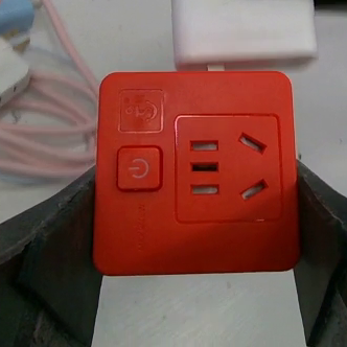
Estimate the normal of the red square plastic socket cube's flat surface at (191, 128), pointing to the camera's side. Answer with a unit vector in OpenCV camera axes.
[-0.04, -0.09, -0.99]

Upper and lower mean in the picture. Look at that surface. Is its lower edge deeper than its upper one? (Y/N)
N

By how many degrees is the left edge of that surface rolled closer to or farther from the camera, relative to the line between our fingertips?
4 degrees closer to the camera

